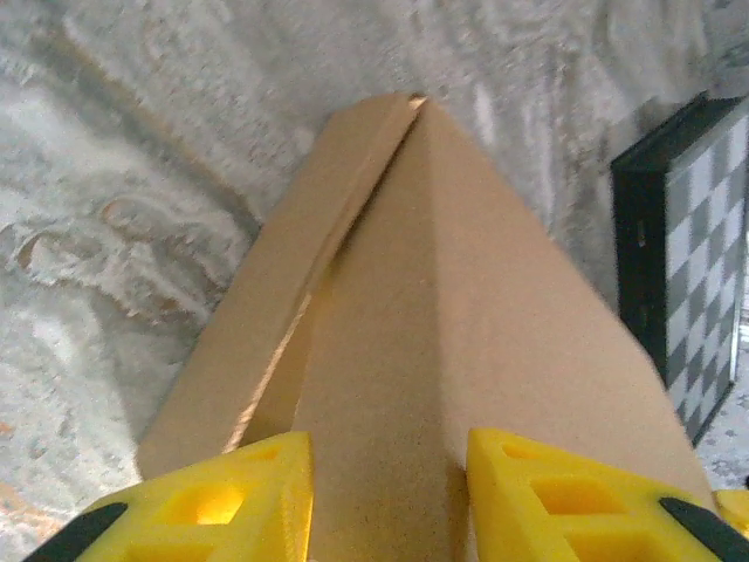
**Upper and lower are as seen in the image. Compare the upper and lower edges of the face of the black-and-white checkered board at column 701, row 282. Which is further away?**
lower

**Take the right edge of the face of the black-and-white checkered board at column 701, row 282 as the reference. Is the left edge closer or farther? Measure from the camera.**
closer

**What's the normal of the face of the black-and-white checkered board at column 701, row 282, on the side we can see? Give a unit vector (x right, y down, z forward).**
[0.60, 0.20, -0.77]

